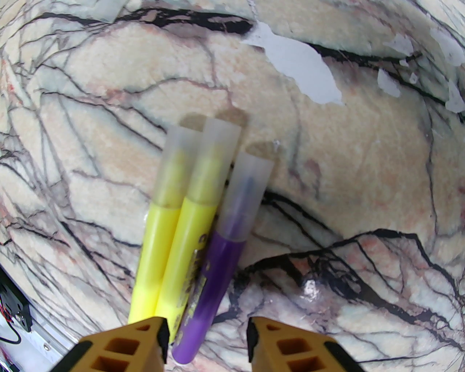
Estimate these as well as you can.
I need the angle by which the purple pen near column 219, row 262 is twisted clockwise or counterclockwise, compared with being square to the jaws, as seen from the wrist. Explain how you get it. Ends: upper column 256, row 155; lower column 178, row 363
Axis, lower to upper (right, down, forward): (0.31, -0.94, -0.15)
Fingers: (-0.08, -0.45, 0.89)
Result: 18° clockwise
